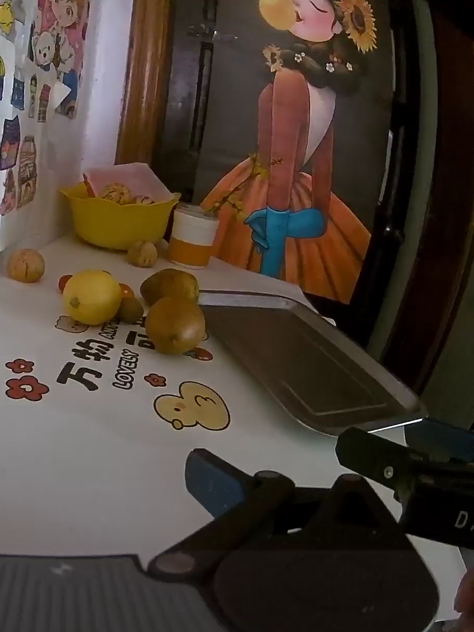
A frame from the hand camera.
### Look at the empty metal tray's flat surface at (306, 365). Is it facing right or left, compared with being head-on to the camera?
right

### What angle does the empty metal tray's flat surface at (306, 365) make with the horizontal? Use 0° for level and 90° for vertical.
4 deg

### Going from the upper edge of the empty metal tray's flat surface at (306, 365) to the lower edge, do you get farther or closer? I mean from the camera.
closer

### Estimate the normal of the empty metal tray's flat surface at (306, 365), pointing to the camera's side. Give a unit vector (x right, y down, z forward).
(0.24, -0.91, -0.33)

